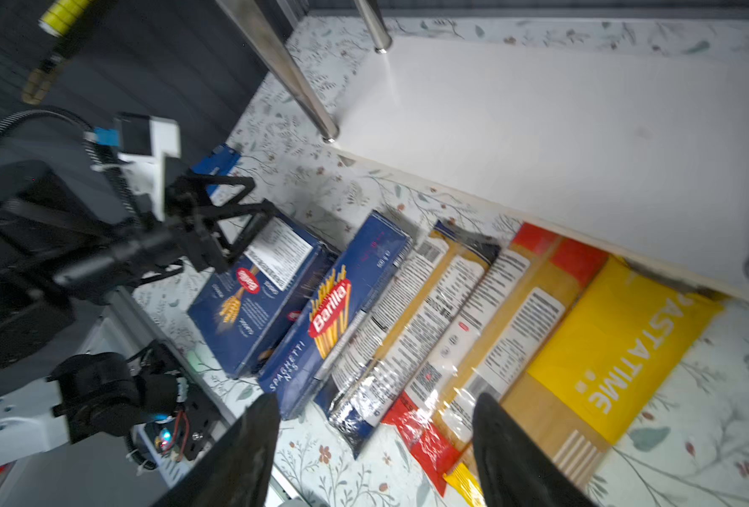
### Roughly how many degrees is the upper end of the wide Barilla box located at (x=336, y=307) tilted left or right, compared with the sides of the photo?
35 deg right

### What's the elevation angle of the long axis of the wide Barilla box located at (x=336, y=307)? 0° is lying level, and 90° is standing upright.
0 deg

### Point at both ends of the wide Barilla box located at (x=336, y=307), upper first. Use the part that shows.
(x=394, y=223) and (x=267, y=406)

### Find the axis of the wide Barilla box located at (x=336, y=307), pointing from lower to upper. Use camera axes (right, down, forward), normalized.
x=0.59, y=-0.80, z=0.04

